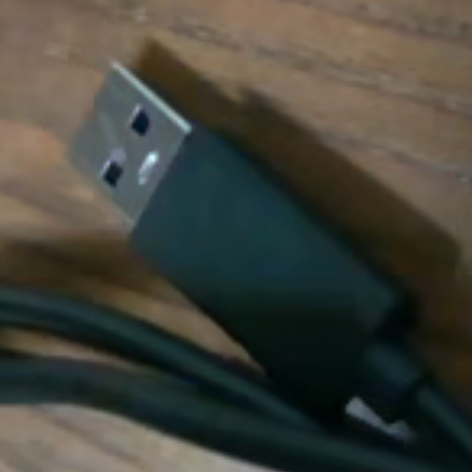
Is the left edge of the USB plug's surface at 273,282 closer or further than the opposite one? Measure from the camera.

Further.

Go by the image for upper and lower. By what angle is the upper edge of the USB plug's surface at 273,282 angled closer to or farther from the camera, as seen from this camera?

Closer to the camera by 2 degrees.

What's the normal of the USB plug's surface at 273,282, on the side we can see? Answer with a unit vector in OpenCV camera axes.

(-0.51, 0.00, -0.86)

